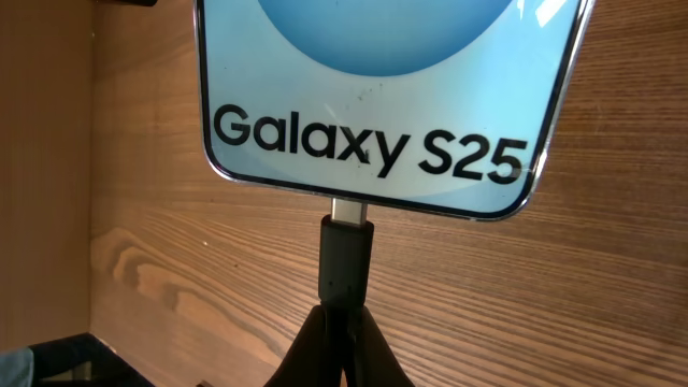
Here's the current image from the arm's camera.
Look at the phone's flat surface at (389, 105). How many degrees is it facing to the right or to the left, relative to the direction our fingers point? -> Left by 12 deg
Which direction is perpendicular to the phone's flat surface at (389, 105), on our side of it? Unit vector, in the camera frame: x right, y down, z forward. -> (-0.21, 0.29, -0.93)
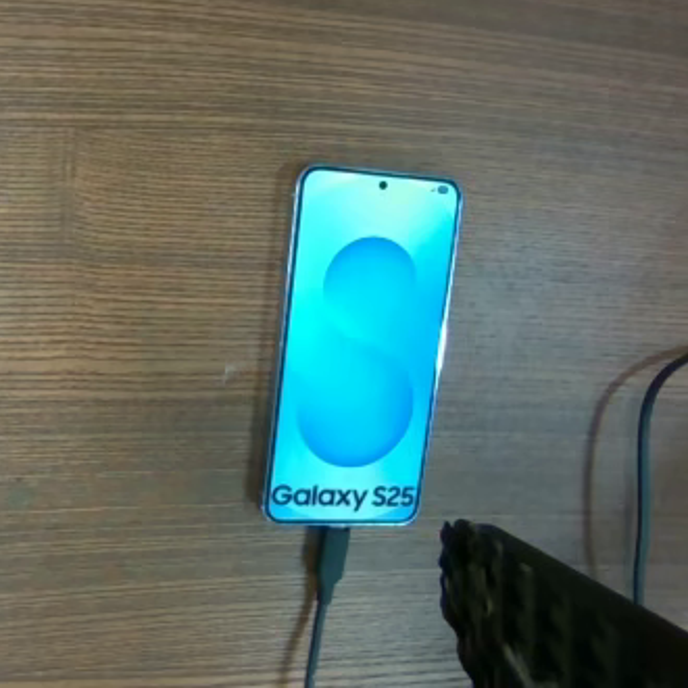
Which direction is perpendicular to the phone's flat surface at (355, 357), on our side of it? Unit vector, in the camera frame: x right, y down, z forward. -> (0.41, 0.17, -0.89)
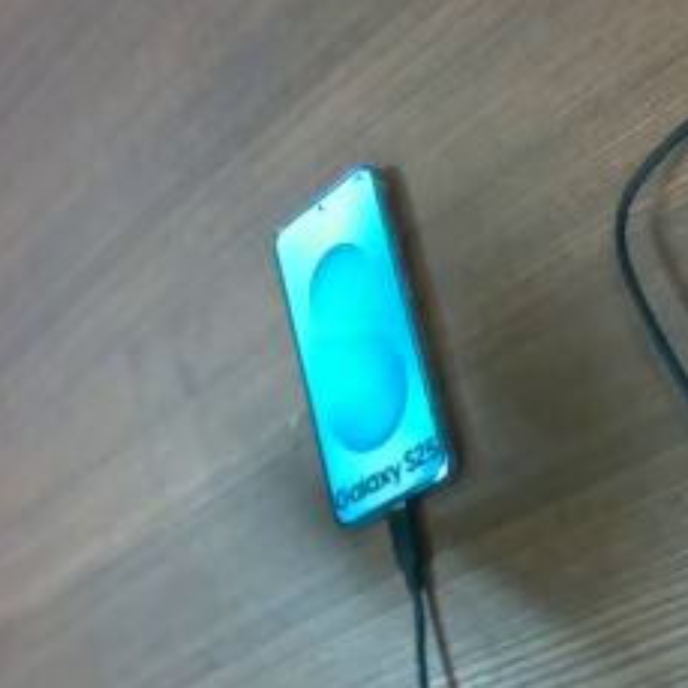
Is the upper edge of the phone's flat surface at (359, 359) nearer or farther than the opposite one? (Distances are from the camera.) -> Farther
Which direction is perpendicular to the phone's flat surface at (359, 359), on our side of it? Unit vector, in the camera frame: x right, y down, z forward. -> (-0.77, -0.15, -0.62)
